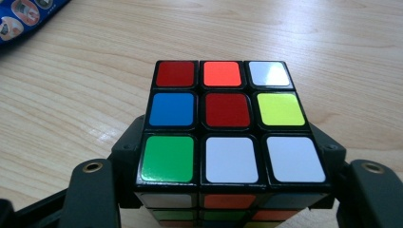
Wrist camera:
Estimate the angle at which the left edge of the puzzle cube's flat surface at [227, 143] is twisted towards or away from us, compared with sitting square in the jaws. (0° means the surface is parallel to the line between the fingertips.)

away by 1 degree

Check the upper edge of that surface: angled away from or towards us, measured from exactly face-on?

away

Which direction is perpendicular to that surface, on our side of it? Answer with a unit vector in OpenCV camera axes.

(-0.01, -0.55, -0.84)

